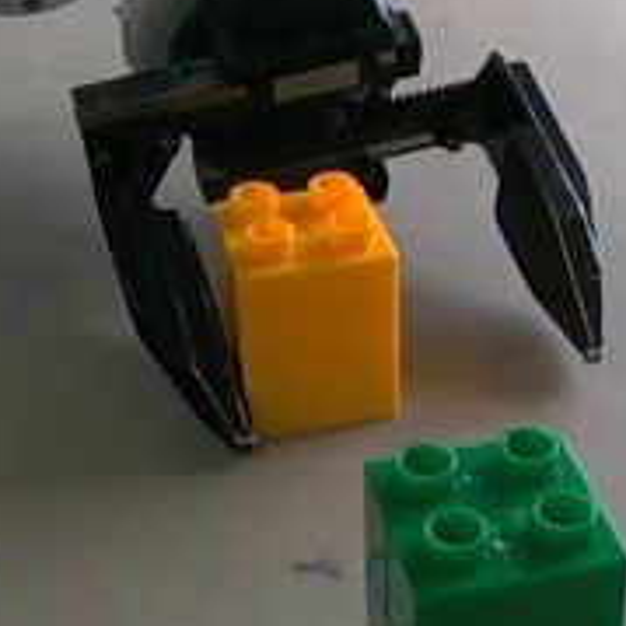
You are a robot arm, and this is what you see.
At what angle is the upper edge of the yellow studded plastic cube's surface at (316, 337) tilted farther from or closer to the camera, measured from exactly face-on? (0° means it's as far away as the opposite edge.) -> 29° closer to the camera
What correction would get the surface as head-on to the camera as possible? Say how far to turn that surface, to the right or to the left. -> Turn it 8° to the left
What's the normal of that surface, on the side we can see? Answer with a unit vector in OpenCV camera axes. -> (0.12, 0.46, -0.88)
